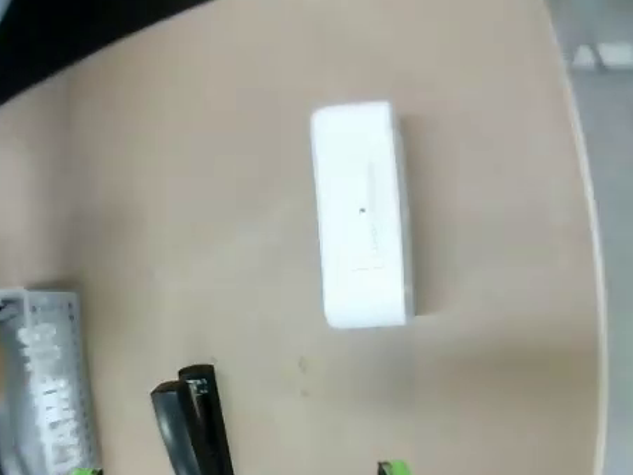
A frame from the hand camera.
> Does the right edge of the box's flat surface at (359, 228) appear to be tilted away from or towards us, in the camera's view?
Towards.
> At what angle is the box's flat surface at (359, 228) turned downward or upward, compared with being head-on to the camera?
3 degrees up.
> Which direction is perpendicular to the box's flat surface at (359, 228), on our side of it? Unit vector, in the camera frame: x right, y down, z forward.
x=-0.29, y=-0.03, z=-0.96
